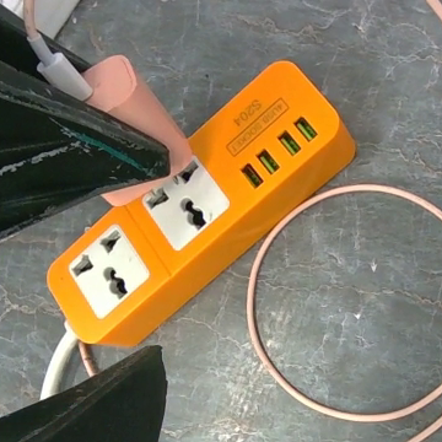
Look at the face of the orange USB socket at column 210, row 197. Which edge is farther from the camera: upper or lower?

Upper.

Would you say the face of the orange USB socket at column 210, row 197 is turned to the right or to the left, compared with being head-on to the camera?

Left.

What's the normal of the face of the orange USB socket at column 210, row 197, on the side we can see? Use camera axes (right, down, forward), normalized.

x=-0.42, y=-0.24, z=-0.87

